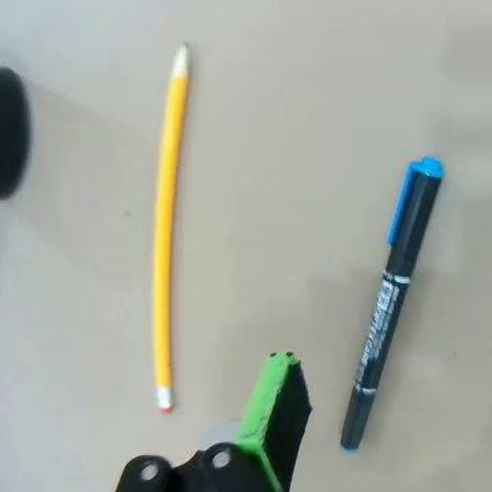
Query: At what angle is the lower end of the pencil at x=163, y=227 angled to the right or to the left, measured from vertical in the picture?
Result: 3 deg left
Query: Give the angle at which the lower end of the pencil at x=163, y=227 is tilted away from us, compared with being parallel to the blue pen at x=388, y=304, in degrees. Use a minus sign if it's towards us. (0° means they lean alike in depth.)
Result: -2
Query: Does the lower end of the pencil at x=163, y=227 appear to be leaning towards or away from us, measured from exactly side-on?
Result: away
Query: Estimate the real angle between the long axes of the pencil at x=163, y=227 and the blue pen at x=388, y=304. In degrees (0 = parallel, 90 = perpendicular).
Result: 5 deg
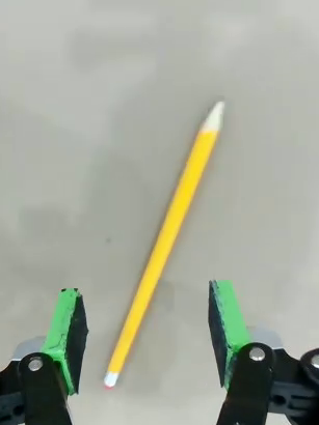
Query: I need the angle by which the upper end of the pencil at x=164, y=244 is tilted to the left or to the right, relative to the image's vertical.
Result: 22 deg right
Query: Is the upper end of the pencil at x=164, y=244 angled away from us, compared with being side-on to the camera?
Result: no
